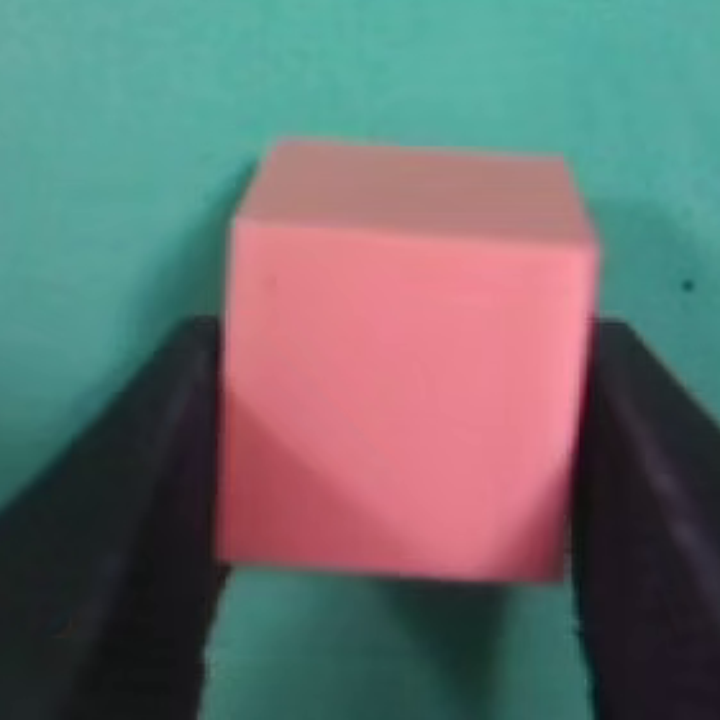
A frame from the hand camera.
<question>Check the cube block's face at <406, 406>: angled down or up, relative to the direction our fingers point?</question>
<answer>up</answer>
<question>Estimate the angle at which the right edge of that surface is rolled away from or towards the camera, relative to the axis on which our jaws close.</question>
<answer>towards by 1°</answer>
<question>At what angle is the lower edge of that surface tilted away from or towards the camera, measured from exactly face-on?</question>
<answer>away by 20°</answer>
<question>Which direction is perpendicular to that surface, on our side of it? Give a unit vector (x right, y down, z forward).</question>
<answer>[-0.03, 0.30, -0.95]</answer>
